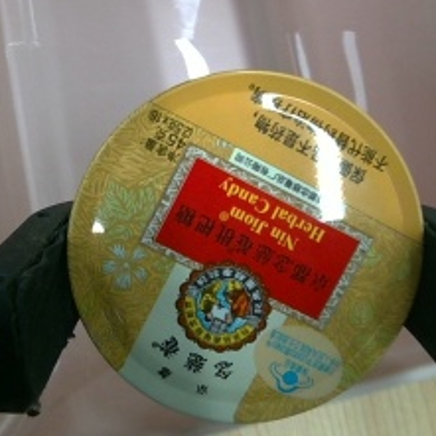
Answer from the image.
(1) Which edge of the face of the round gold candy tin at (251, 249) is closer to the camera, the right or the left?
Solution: left
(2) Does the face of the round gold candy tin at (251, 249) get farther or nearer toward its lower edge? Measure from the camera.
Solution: farther
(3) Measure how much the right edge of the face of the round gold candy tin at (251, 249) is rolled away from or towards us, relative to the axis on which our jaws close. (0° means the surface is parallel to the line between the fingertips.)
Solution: away by 2 degrees
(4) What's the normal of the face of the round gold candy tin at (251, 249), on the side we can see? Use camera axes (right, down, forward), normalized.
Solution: (0.08, 0.12, -0.99)
